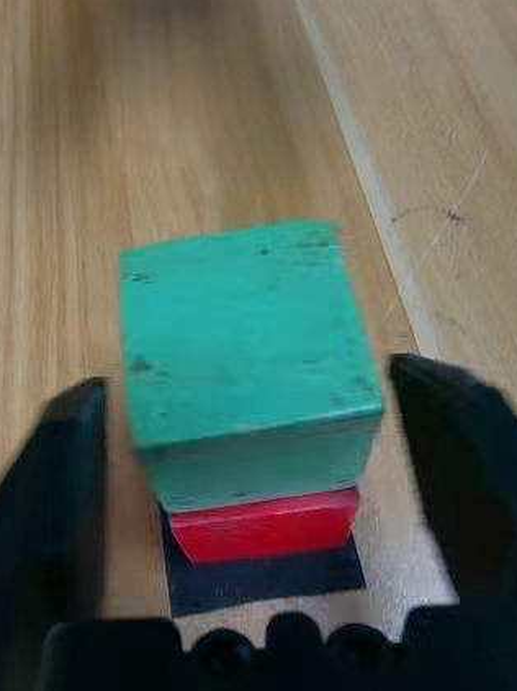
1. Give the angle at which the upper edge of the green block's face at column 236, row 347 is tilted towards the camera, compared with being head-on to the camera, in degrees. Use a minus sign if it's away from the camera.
-28
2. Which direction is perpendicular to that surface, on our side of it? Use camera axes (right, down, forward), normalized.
(0.00, -0.48, -0.88)
